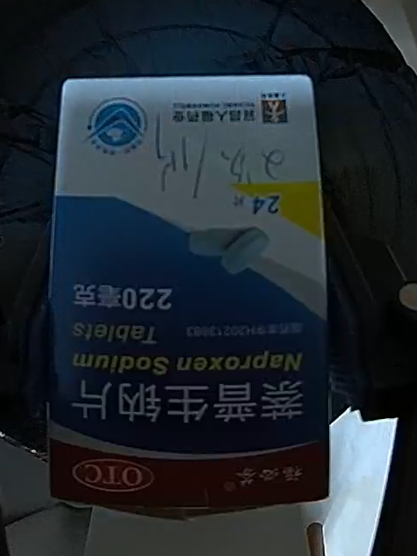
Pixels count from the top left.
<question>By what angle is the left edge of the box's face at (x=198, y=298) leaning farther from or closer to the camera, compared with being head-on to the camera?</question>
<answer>2 degrees farther</answer>
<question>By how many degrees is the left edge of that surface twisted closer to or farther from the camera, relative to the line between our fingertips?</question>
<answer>2 degrees farther</answer>
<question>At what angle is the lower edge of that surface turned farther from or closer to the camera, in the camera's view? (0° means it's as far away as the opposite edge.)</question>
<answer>1 degree closer</answer>
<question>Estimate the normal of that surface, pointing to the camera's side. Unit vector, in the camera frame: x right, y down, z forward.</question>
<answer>x=-0.01, y=-0.05, z=-1.00</answer>
